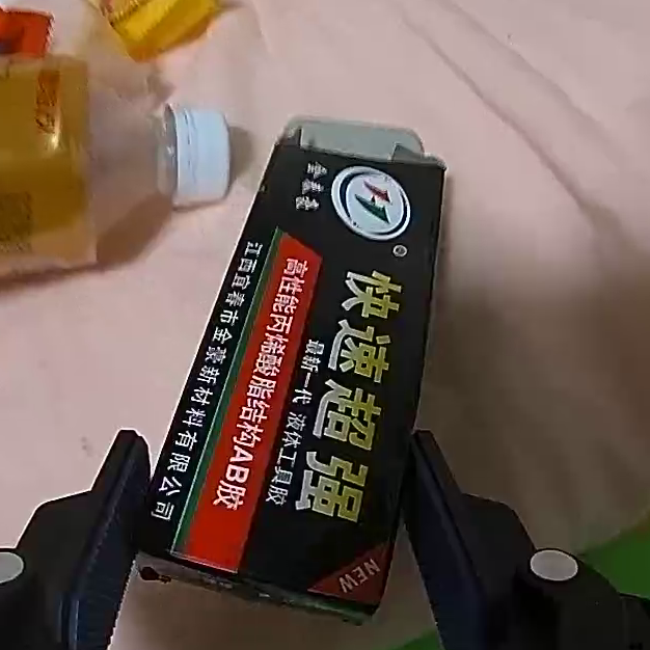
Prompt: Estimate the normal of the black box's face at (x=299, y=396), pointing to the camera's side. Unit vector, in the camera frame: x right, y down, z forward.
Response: [0.15, -0.50, -0.85]

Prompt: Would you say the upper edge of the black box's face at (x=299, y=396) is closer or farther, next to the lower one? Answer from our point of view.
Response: farther

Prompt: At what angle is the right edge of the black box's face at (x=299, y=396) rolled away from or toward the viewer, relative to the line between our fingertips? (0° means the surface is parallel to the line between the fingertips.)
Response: 4 degrees away

